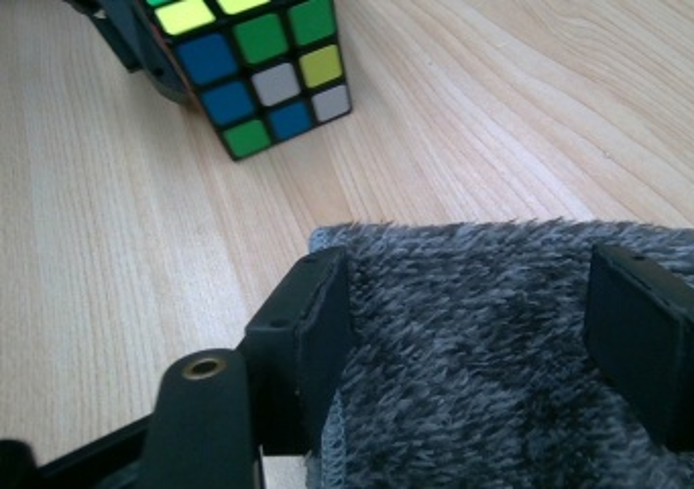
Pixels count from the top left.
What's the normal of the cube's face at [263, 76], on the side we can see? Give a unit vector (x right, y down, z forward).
(0.42, 0.69, -0.58)
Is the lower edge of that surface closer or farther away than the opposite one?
Farther away.
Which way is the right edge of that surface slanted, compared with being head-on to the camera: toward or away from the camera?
Away from the camera.
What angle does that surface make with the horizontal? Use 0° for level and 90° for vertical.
85°.
